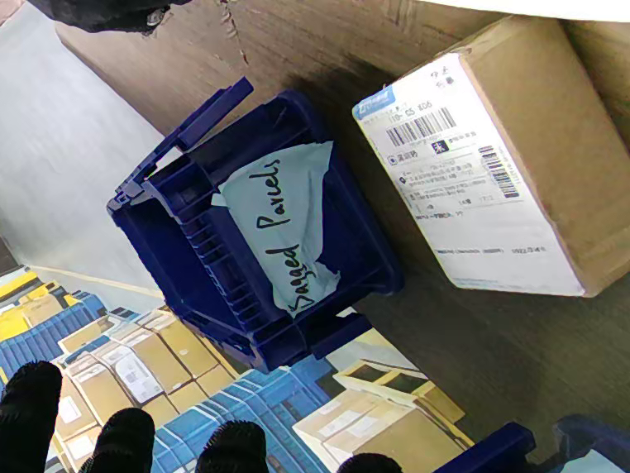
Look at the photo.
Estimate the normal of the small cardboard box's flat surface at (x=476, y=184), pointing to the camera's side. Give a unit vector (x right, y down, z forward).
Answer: [-0.72, 0.51, -0.47]
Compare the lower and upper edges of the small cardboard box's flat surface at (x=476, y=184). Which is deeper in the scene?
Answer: Lower.
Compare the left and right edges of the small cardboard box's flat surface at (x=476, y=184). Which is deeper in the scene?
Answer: Left.
